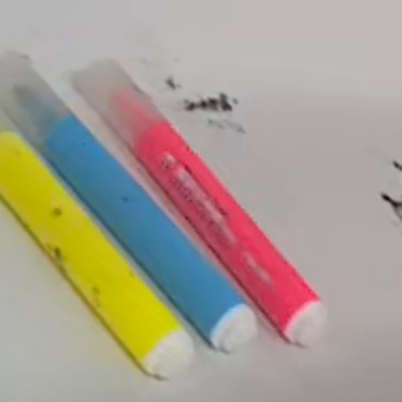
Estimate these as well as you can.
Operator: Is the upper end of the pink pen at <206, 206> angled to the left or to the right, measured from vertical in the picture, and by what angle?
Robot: 40° left
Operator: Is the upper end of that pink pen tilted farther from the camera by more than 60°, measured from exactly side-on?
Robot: no
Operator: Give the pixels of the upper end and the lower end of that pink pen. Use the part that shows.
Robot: <89, 64> and <316, 339>
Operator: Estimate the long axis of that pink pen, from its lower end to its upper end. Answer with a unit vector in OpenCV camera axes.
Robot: (-0.48, -0.57, 0.67)
